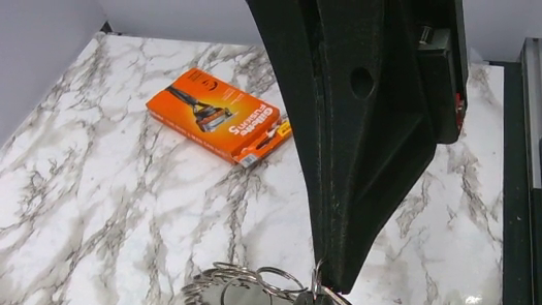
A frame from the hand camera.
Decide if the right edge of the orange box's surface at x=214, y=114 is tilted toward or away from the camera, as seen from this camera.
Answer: toward
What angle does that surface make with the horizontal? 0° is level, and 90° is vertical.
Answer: 1°
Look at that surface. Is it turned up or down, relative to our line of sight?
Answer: up
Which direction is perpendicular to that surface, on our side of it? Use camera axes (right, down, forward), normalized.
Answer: x=-0.18, y=-0.67, z=-0.72
